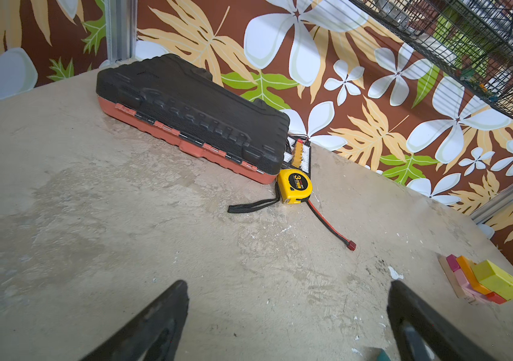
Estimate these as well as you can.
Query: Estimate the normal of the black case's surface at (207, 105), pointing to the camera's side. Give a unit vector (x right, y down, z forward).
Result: [0.35, -0.71, -0.62]
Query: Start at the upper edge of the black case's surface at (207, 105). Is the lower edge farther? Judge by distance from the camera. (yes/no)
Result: No.
